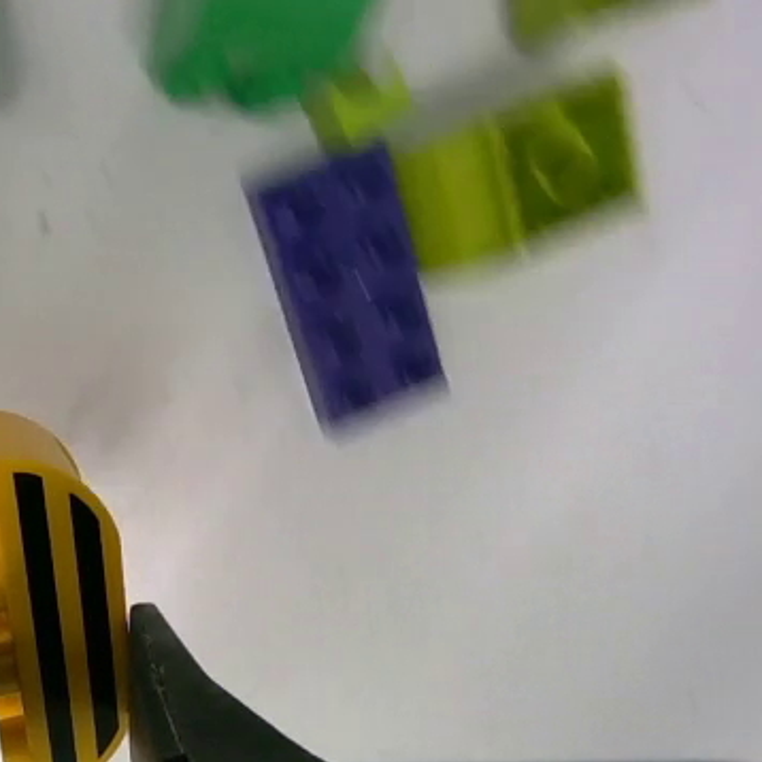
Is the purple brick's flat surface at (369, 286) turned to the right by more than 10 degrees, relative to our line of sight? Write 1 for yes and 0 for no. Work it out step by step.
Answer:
Normal (right, down, forward): x=0.42, y=0.19, z=-0.89
Result: 1
